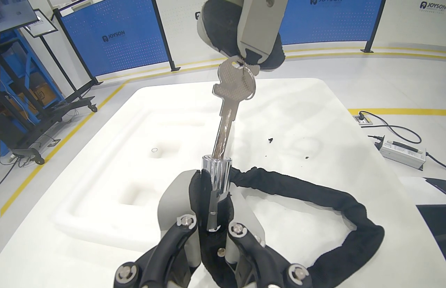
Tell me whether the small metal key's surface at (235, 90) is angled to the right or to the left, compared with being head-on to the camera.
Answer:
to the right
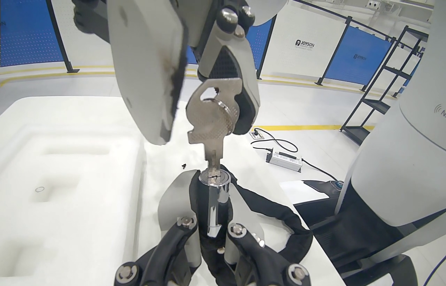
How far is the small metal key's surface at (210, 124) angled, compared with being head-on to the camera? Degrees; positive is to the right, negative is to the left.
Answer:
4
